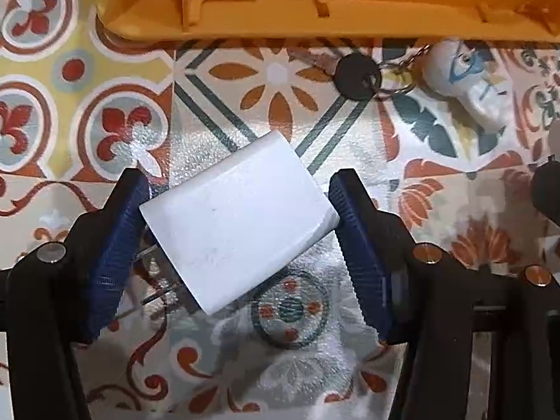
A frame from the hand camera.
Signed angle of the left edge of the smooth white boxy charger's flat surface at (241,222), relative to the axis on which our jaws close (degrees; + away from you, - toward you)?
-5

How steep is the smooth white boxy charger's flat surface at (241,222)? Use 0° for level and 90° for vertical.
2°

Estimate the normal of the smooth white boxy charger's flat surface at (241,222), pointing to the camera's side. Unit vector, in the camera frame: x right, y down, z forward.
[0.20, -0.11, -0.97]

